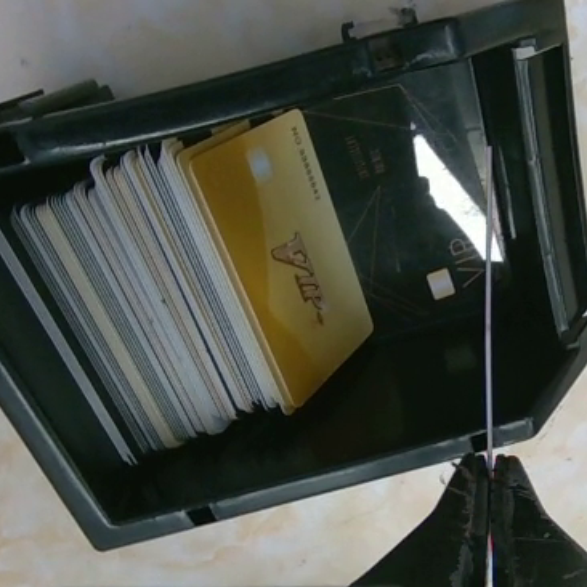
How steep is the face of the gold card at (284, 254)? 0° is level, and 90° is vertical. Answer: 58°
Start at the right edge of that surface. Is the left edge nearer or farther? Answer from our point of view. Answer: nearer
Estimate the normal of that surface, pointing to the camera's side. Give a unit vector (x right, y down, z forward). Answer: (0.77, -0.01, -0.64)
